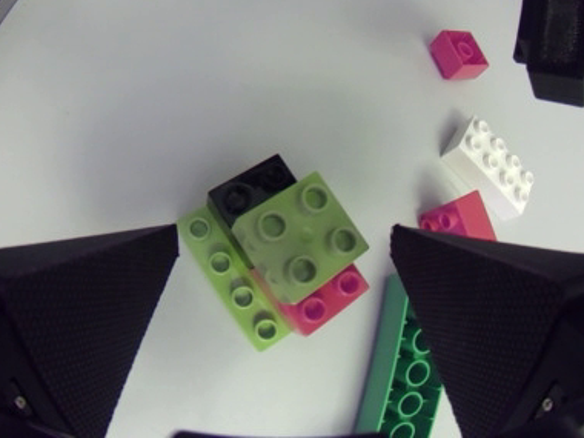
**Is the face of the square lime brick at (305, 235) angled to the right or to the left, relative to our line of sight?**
Right

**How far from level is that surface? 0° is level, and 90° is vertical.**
8 degrees

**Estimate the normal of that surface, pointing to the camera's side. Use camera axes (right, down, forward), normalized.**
[0.12, -0.15, -0.98]

